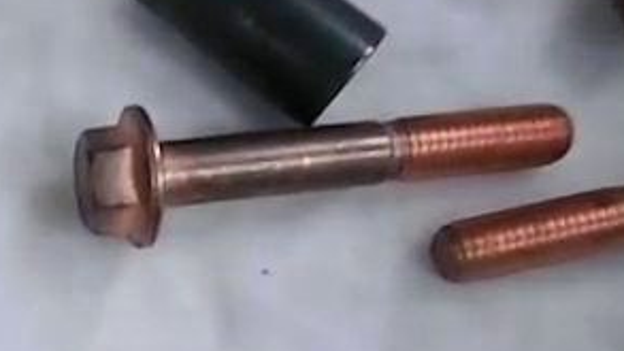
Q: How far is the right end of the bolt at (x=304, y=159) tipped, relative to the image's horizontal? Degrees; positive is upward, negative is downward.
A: 5
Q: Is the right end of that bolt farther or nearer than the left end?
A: Farther
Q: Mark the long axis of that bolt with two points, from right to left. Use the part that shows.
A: (x=572, y=134) and (x=74, y=182)
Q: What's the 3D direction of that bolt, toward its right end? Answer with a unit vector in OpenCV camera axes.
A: x=0.90, y=-0.07, z=0.43
